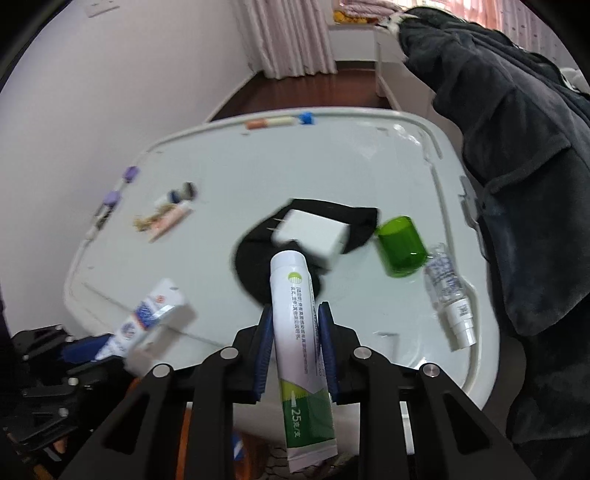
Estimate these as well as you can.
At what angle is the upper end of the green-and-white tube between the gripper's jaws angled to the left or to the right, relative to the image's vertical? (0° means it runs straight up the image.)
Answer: 7 deg to the left
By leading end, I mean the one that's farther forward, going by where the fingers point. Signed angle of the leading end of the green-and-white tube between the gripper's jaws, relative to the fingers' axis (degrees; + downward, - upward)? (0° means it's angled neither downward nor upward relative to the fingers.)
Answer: -38
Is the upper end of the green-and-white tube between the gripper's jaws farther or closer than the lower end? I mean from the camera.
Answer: farther
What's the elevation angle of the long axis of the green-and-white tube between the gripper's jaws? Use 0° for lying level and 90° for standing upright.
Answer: 6 deg
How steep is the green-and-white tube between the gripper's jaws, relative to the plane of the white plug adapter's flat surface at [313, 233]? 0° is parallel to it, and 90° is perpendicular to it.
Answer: 0 deg
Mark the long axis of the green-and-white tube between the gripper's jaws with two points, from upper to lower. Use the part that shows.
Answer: [287, 250] and [314, 469]
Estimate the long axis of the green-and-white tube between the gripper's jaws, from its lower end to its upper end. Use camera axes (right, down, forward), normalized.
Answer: [-0.10, -0.75, 0.65]
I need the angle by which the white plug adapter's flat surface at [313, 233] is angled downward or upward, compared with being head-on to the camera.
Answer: 42 deg upward
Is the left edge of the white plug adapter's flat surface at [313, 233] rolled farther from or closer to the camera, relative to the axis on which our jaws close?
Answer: farther from the camera
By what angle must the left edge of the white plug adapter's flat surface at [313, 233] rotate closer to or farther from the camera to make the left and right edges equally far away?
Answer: turn it 8 deg closer to the camera
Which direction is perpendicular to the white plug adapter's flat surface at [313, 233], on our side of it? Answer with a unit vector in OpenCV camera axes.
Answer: [-0.17, -0.64, -0.75]
